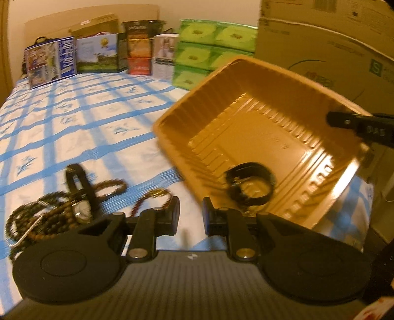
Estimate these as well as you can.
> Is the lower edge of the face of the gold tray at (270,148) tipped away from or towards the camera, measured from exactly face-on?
towards the camera
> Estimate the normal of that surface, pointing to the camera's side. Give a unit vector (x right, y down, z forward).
[-0.44, -0.46, -0.77]
